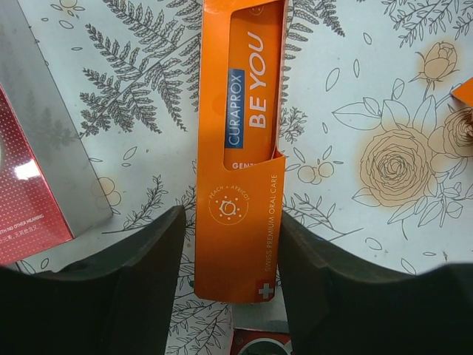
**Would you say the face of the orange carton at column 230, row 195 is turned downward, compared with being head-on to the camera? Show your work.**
Normal (right, down, forward): x=0.03, y=0.08, z=-1.00
Result: Yes.

